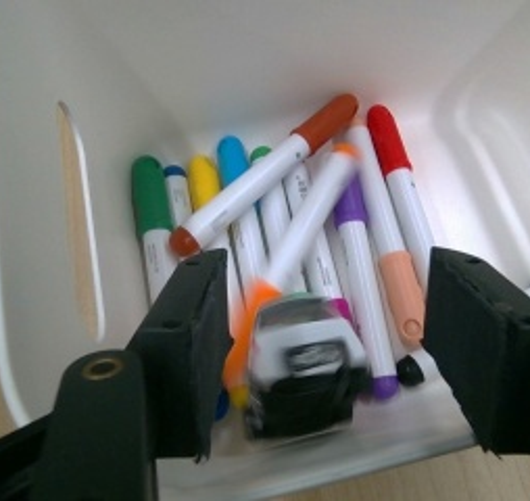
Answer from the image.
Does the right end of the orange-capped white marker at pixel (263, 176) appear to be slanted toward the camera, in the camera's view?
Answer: no
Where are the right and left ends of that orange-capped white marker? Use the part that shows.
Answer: (355, 98) and (174, 251)
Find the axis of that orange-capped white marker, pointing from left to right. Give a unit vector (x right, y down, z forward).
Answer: (0.73, -0.66, 0.21)
